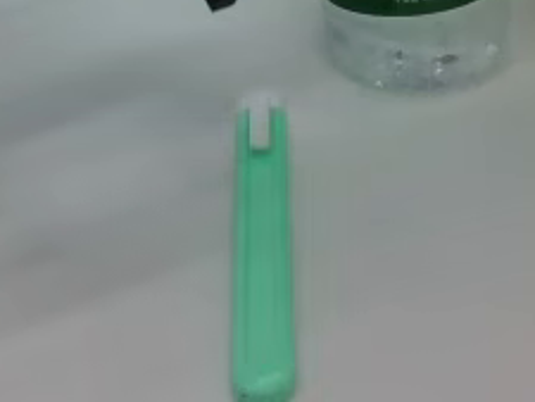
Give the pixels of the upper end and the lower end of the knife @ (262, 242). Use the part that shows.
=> (259, 93) and (266, 400)
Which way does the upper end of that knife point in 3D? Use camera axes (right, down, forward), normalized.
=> (-0.02, -0.58, 0.81)
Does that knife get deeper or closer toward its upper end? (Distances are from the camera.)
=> deeper
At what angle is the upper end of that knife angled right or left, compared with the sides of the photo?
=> 1° left
